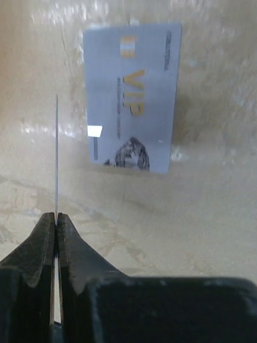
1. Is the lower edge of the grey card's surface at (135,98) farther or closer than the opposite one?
Farther.
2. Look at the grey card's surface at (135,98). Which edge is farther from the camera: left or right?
The left edge.
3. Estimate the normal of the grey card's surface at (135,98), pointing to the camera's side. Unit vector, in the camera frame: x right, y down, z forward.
(-0.27, 0.44, -0.86)
